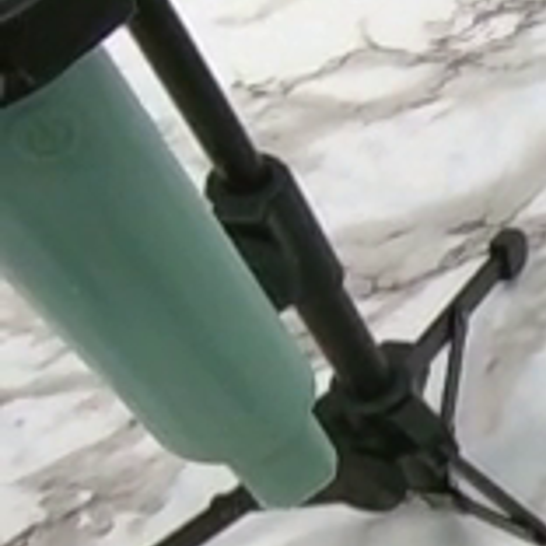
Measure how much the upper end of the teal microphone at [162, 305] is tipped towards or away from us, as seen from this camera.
50 degrees towards us
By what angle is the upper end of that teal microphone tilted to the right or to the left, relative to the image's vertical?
35 degrees to the left
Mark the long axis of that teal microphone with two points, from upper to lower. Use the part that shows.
[3, 77] and [298, 504]
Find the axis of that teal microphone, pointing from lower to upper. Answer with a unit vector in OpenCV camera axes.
x=-0.27, y=-0.60, z=-0.75
